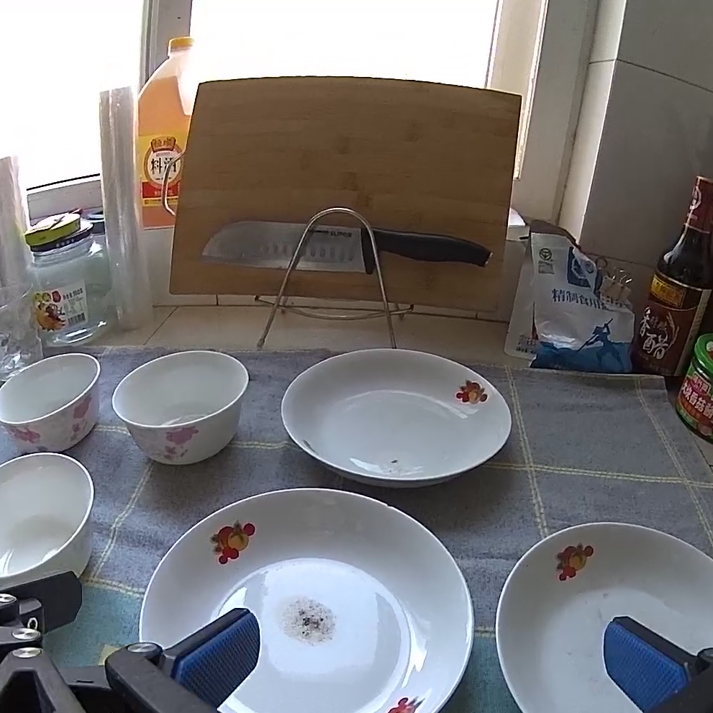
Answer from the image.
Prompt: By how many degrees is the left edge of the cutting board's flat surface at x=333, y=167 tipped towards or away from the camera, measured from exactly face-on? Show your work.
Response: Normal (right, down, forward): x=-0.09, y=0.09, z=-0.99
Result: 8° away from the camera

